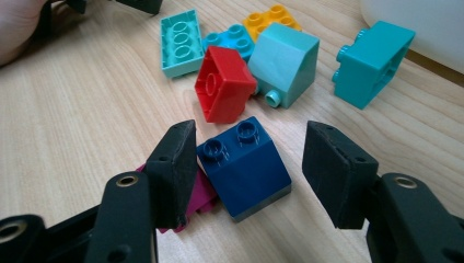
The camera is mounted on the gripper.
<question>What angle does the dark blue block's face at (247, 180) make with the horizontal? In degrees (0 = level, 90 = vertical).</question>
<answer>44 deg.</answer>
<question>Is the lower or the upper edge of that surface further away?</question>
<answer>The lower edge.</answer>
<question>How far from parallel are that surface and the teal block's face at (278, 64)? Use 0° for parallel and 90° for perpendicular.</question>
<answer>45 deg.</answer>
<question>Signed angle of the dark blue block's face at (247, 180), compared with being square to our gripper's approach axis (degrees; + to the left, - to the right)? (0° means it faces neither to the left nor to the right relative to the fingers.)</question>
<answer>-8</answer>
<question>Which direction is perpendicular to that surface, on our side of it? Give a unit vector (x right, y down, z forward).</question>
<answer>(0.14, 0.14, -0.98)</answer>
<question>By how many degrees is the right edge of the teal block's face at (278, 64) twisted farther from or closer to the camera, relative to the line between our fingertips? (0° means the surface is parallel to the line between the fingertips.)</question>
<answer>37 deg closer to the camera.</answer>
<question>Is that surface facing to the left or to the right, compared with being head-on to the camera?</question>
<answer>To the left.</answer>
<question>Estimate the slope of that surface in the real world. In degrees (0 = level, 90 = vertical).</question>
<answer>45 deg.</answer>
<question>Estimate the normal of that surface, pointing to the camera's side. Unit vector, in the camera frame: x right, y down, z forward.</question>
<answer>(-0.60, 0.13, -0.79)</answer>
